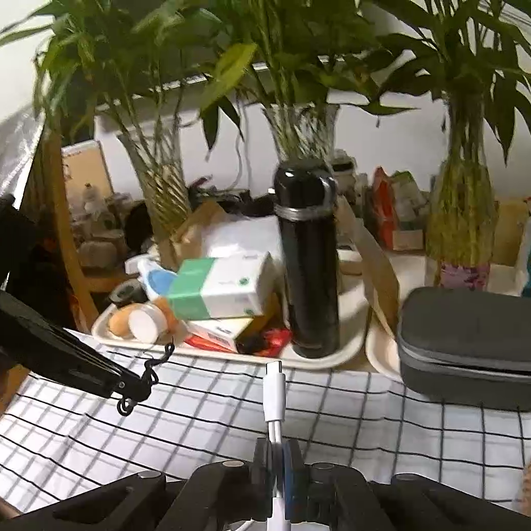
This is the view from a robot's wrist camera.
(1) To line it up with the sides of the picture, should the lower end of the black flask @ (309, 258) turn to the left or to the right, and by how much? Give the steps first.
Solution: Ends: lower (316, 358); upper (301, 159)
Result: Turn it to the left by 4°.
